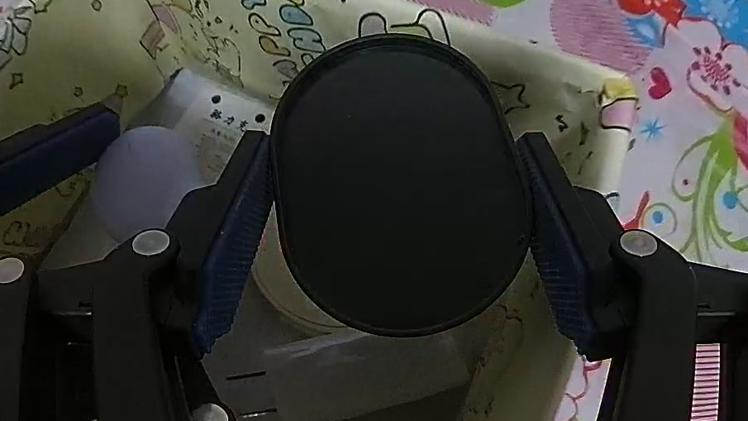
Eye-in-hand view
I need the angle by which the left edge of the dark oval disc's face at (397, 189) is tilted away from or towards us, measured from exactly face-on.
5 deg away
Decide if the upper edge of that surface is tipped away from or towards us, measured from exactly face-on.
Away
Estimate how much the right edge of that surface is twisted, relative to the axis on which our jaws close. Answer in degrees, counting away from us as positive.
-6
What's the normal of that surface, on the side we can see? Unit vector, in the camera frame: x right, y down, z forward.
[-0.13, -0.29, -0.95]
